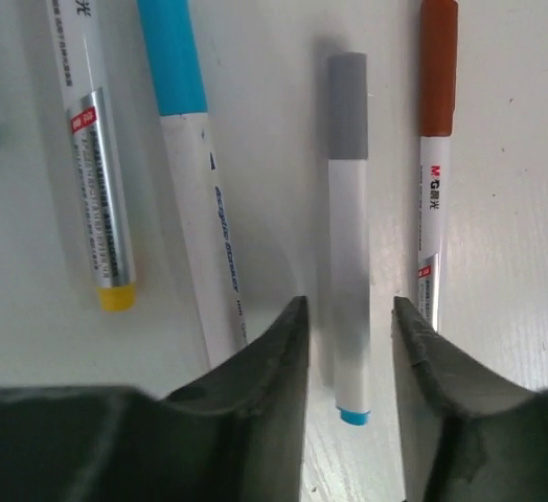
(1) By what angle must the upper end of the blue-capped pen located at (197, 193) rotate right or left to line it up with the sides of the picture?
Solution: turn it 10 degrees right
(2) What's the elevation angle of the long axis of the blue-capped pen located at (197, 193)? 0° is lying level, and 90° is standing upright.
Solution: 3 degrees
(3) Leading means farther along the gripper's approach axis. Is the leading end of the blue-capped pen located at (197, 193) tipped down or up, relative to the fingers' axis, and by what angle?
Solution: 60 degrees up
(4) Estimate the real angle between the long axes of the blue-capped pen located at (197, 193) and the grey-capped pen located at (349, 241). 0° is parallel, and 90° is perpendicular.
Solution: 8 degrees
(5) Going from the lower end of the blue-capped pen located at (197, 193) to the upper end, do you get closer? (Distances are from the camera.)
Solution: yes
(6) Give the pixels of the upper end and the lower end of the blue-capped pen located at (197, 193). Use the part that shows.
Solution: (164, 0) and (227, 363)
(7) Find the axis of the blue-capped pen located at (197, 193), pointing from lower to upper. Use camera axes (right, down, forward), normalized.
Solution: (-0.11, -0.93, -0.34)
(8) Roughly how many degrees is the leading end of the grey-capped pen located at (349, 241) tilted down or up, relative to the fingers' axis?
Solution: 53 degrees up
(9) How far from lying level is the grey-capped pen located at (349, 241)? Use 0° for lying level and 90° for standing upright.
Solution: 3 degrees
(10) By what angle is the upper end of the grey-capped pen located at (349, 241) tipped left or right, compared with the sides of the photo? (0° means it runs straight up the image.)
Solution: 1 degree left
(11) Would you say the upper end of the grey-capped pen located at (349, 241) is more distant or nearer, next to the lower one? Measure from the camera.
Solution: nearer
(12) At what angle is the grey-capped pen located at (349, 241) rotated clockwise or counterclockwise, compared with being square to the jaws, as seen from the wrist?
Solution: 1 degree counterclockwise
